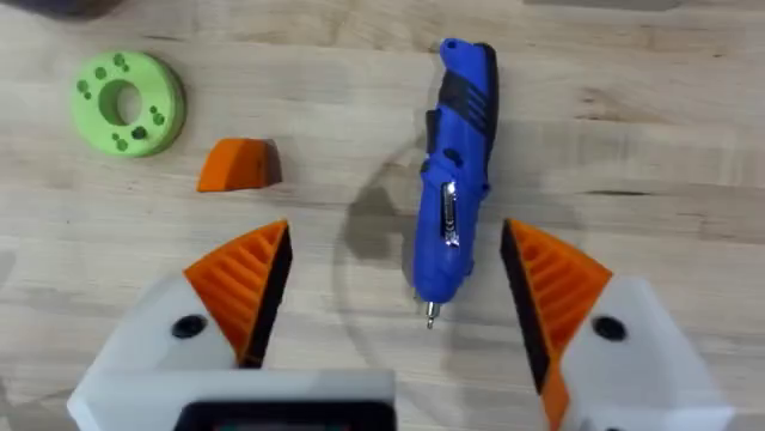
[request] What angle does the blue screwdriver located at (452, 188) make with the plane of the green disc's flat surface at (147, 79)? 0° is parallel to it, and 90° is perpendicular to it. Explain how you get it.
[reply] Ends: upper (475, 40); lower (430, 328)
Axis, lower to upper (right, down, forward): (0.15, -0.99, -0.05)
Other normal: (-0.07, 0.10, -0.99)
Result: 3 degrees
